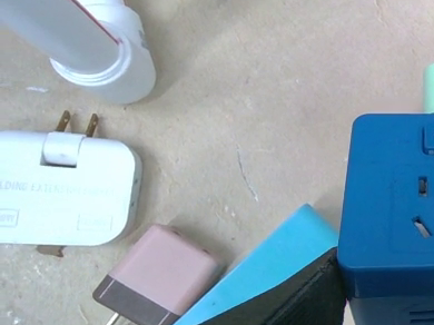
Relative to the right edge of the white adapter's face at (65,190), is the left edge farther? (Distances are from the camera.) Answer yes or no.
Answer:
yes
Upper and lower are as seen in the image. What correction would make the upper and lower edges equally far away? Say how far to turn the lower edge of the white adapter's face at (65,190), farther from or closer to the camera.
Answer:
turn it 5° farther from the camera
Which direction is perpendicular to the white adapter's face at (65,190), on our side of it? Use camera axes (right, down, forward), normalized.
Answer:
x=-0.09, y=-0.14, z=-0.99
